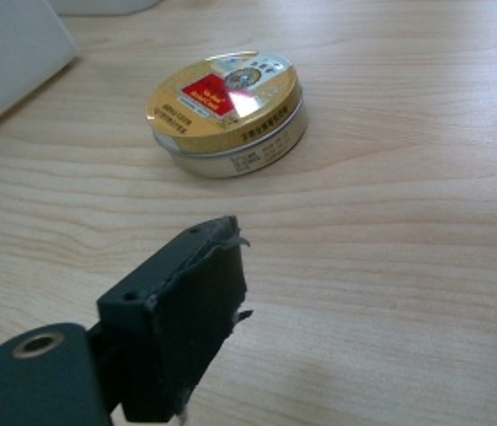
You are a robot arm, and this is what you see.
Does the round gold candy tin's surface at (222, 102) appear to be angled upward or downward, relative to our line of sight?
Up

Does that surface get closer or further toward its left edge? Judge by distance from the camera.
Further

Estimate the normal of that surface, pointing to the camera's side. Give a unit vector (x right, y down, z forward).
(-0.33, -0.64, -0.69)

